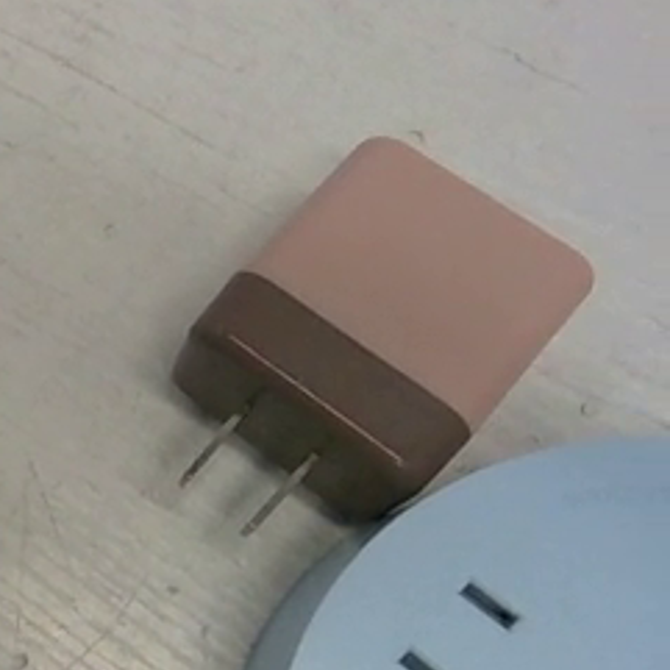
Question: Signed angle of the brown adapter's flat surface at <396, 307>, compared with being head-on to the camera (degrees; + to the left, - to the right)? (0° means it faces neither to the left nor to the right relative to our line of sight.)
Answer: -19

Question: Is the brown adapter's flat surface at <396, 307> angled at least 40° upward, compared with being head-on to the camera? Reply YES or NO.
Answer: NO

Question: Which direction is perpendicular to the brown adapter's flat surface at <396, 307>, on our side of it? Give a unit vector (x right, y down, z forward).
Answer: [0.25, -0.38, -0.89]

